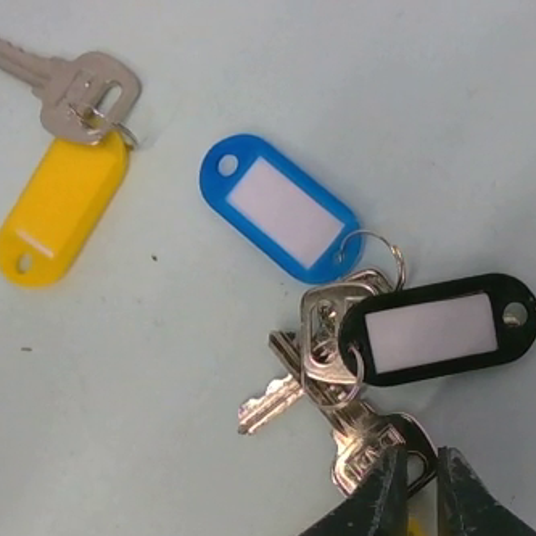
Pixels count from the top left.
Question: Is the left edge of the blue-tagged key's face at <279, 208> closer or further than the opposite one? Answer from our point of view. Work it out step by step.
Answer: Normal (right, down, forward): [-0.35, -0.21, -0.91]
Result: Further.

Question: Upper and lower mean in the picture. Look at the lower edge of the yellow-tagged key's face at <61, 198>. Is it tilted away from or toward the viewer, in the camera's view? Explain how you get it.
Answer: Normal (right, down, forward): [-0.30, -0.21, -0.93]
Result: Toward.

